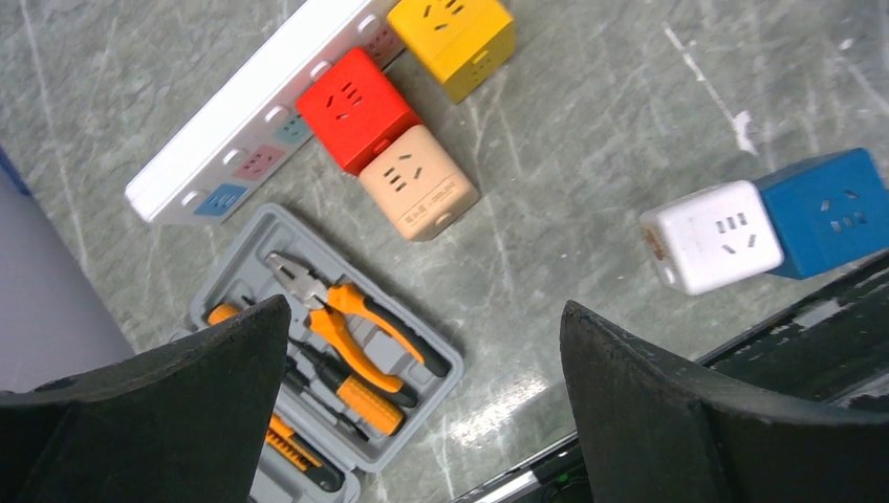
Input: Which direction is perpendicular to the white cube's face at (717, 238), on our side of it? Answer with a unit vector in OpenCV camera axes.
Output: [-0.17, 0.05, -0.98]
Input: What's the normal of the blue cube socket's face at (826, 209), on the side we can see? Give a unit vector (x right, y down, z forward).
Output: [-0.16, 0.06, -0.99]
